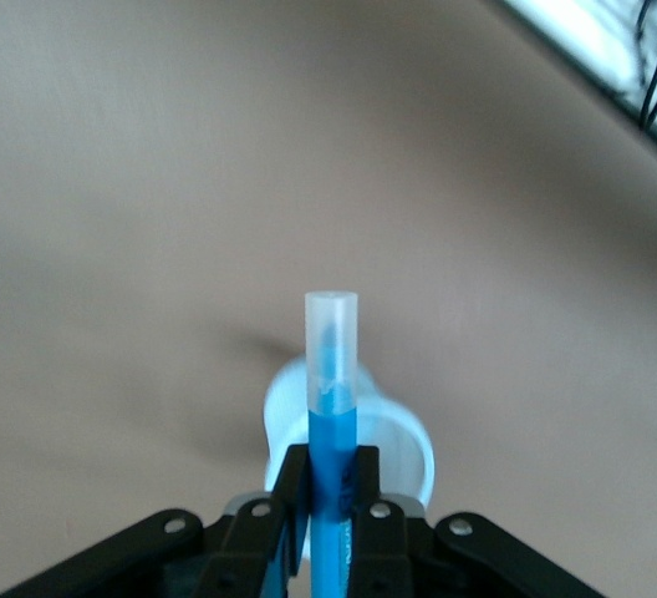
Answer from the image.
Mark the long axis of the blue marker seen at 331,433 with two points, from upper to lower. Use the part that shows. 331,292 and 332,597
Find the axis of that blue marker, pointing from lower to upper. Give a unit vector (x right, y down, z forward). [0.00, -1.00, -0.06]
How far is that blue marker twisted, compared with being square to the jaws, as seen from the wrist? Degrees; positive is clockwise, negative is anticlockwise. 1
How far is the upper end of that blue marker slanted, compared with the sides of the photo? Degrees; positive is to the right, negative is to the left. 0
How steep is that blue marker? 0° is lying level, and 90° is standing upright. 7 degrees
